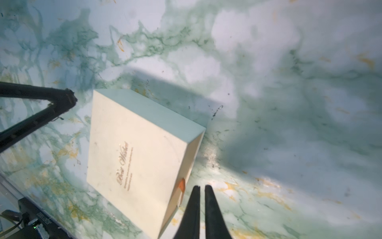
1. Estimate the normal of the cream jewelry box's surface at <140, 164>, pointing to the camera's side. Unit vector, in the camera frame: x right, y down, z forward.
(-0.42, 0.17, -0.89)
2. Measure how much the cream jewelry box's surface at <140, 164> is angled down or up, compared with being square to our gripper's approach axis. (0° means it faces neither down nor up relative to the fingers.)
16° up.
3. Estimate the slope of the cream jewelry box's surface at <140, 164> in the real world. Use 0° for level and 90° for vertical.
1°.
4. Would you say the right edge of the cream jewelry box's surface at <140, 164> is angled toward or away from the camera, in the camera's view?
Toward.
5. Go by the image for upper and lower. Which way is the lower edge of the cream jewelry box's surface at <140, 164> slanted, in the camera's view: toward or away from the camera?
Away.
